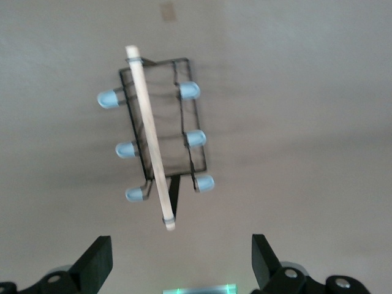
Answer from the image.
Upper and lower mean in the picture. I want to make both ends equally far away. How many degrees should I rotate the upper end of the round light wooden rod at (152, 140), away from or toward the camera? turn it away from the camera by 14°
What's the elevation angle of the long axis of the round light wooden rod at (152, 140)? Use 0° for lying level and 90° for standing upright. 1°
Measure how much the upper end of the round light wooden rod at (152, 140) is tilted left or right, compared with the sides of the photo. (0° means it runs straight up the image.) left by 12°
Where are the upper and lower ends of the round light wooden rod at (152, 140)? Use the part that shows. (132, 45) and (171, 230)
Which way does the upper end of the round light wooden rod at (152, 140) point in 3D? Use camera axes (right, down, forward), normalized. [-0.15, -0.95, -0.27]
